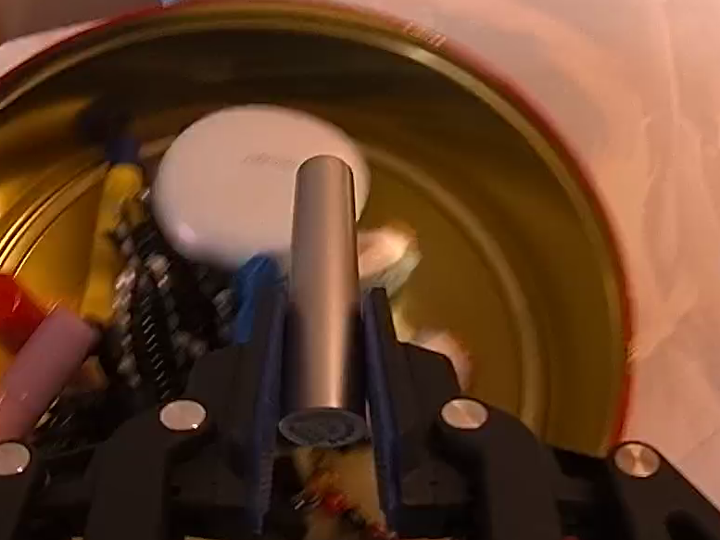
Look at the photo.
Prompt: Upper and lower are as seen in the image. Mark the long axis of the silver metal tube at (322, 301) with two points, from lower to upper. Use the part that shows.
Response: (323, 447) and (322, 156)

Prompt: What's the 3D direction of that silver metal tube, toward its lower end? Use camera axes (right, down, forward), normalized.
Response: x=0.05, y=0.73, z=-0.69

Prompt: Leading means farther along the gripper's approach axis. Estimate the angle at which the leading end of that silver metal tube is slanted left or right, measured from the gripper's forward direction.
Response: 0°

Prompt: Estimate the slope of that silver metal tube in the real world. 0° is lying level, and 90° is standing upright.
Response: 14°

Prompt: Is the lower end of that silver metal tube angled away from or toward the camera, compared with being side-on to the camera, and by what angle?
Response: Toward by 44°

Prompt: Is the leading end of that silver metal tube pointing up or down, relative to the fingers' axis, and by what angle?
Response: Up by 21°

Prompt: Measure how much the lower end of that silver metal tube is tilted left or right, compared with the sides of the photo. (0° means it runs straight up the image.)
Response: 0°

